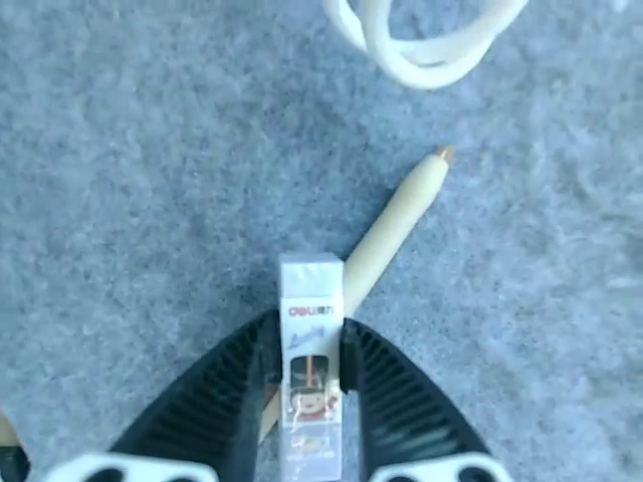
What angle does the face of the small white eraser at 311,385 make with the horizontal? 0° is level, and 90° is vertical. 13 deg
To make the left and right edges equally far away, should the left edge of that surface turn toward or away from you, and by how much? turn it away from me by 6 deg
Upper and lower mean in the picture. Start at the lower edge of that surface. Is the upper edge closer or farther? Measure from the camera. closer
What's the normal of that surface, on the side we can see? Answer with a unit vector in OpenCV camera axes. x=0.10, y=0.15, z=-0.98
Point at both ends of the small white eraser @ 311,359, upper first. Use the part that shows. 315,253 and 306,481
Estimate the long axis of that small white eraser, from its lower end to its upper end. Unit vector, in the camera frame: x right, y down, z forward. x=0.04, y=-0.99, z=-0.14
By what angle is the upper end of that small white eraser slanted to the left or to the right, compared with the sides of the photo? right by 2 deg
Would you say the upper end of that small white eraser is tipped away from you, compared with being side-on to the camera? no
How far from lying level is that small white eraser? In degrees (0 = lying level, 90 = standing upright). 10 deg
